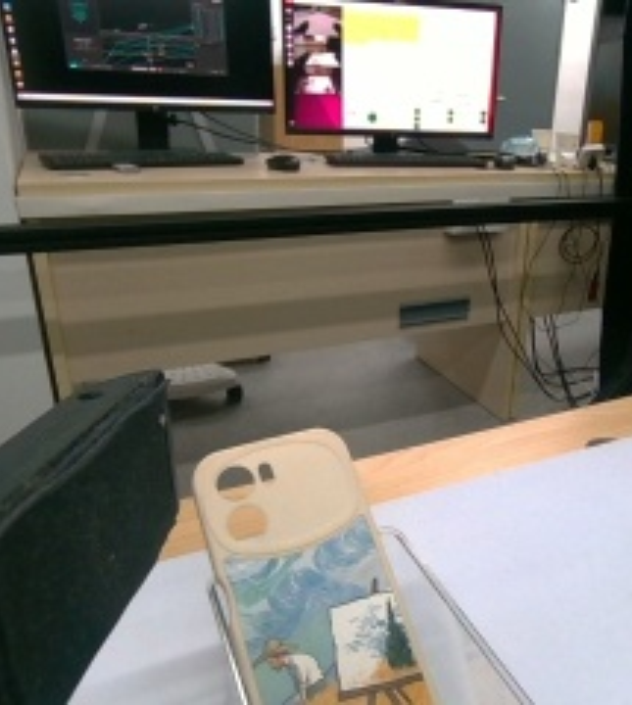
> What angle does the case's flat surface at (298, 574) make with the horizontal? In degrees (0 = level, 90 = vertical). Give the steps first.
Normal (right, down, forward): [0.18, -0.50, -0.85]
Up: [-0.03, -0.94, -0.35]
Result: 40 degrees
